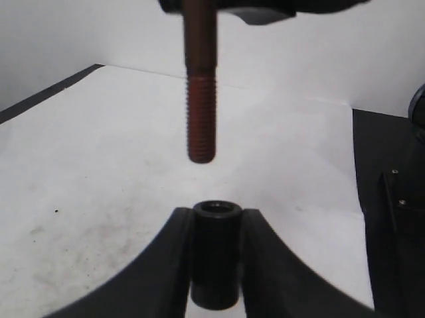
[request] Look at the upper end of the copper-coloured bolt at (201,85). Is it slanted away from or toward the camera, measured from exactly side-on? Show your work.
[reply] Ends: upper (200,0); lower (201,163)
Axis, lower to upper (right, down, forward): (0.01, -0.93, -0.36)
Result: toward
